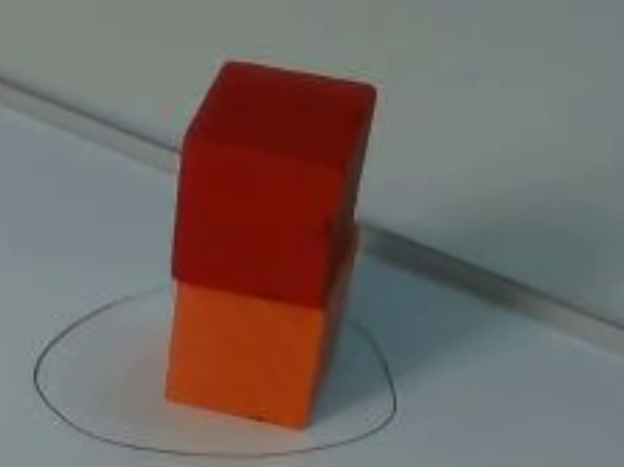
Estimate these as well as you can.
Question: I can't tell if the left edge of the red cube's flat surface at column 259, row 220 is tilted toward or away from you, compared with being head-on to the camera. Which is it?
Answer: away

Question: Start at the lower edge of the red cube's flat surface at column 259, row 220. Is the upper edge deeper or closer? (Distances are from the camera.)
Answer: closer

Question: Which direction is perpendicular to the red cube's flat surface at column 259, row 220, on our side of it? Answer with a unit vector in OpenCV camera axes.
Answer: (-0.22, 0.49, -0.84)

